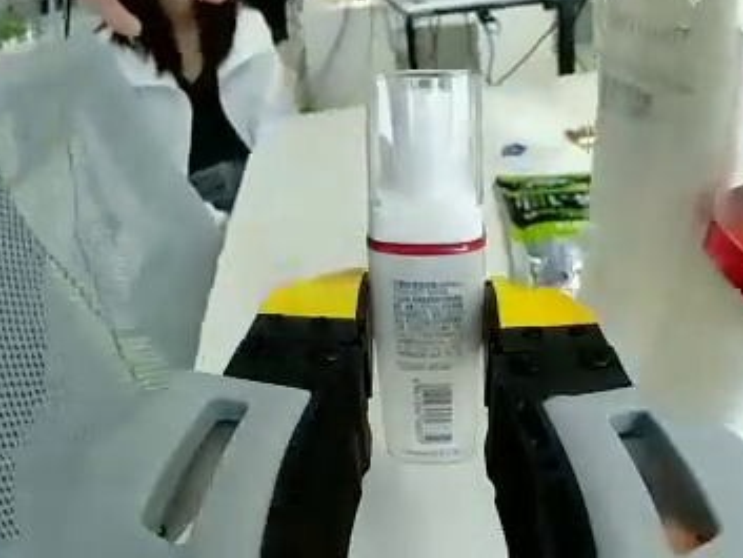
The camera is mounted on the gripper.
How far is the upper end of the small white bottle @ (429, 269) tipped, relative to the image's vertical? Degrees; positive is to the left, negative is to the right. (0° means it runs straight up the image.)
1
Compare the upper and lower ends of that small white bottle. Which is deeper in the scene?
The lower end.
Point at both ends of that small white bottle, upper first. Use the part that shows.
(426, 72) and (433, 462)
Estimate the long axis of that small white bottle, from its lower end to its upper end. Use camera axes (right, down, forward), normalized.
x=-0.04, y=-0.92, z=-0.40
